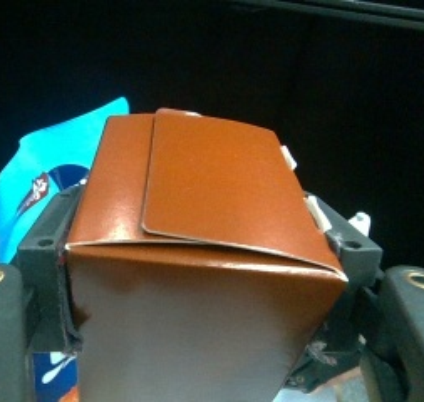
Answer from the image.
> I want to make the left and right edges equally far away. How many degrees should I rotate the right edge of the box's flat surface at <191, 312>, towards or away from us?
Turn it 5 deg towards us.
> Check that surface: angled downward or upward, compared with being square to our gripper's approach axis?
Down.
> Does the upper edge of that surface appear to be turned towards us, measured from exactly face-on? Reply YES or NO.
YES
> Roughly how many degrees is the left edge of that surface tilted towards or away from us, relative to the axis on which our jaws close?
2 deg away.
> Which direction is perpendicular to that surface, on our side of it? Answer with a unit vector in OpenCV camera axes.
(0.11, 0.55, -0.83)
